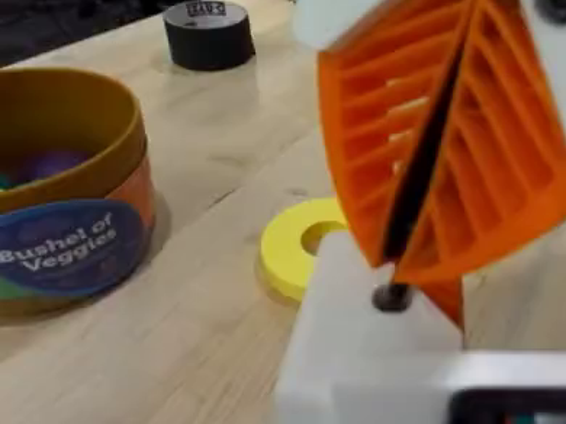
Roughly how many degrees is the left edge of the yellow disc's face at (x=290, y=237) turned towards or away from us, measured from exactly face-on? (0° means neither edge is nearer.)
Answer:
Away by 7°.
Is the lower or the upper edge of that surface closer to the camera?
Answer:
Lower.
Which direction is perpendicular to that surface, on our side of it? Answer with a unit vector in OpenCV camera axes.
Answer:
[-0.09, -0.75, -0.66]
